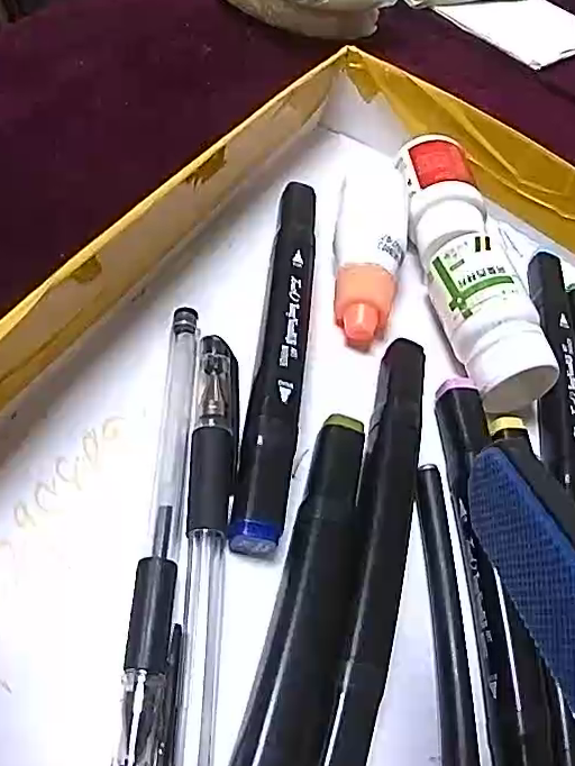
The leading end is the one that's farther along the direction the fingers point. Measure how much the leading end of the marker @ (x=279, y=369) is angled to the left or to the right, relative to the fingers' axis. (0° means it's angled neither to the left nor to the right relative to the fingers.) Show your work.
Ends: upper (x=303, y=183); lower (x=250, y=554)
Axis, lower to upper (right, down, forward): (0.10, -0.81, 0.58)
Fingers: (-0.16, -0.44, 0.88)
Result: 14° right

